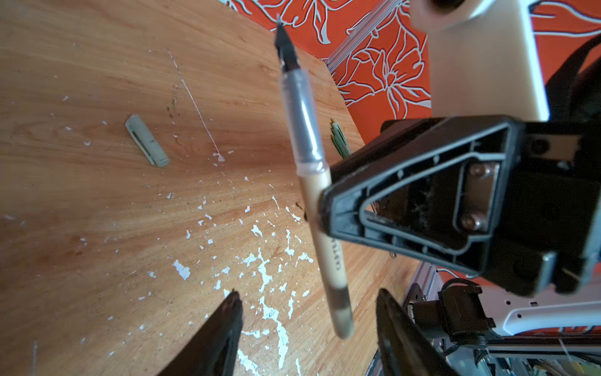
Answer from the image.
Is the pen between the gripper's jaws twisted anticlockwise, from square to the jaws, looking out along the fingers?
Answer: Yes
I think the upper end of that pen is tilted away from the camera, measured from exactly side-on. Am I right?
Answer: No
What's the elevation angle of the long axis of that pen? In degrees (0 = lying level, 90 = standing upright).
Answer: 24 degrees
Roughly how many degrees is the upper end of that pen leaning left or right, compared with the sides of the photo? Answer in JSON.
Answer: {"direction": "left", "degrees": 11}
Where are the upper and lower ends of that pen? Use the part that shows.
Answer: 283,21 and 343,339
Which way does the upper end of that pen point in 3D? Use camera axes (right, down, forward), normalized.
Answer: x=-0.21, y=-0.95, z=-0.25
